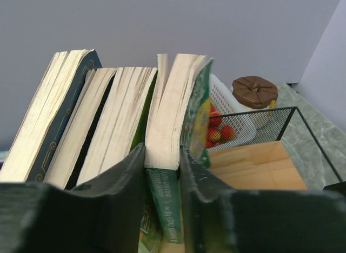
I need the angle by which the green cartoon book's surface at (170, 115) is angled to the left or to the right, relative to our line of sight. Left by 6°.
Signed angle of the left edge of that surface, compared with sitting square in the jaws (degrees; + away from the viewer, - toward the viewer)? 4
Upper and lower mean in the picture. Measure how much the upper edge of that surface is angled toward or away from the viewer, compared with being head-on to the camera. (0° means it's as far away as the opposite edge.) Away by 42°.
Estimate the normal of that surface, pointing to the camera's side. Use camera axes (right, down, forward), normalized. x=-0.07, y=-0.63, z=-0.78
